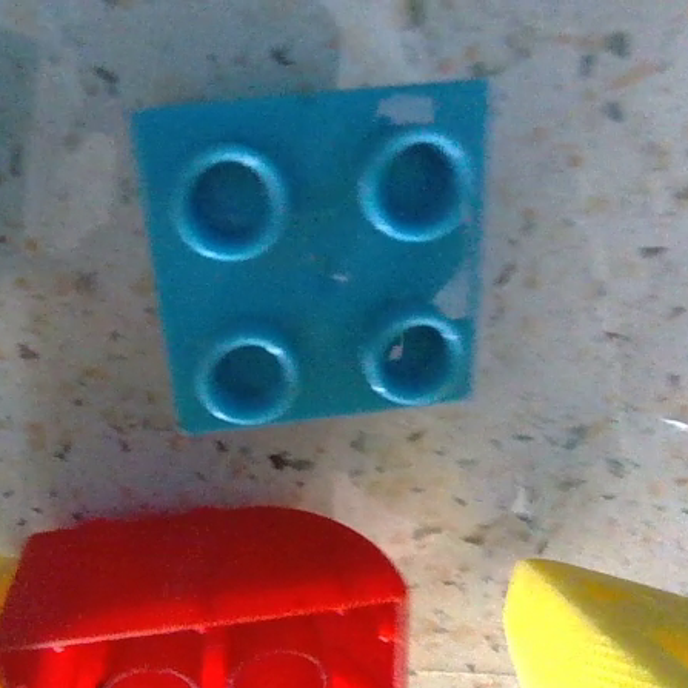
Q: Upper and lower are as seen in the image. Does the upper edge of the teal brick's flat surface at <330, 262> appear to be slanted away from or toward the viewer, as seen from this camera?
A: Toward.
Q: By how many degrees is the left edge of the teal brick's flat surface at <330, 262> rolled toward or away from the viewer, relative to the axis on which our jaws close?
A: 4 deg toward.
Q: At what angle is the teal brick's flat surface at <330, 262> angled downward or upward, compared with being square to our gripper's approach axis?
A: 5 deg up.
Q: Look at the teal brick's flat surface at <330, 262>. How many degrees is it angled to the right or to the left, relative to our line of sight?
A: 10 deg right.
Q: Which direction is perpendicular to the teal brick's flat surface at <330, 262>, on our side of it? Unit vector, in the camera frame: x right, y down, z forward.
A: [0.18, 0.34, -0.92]
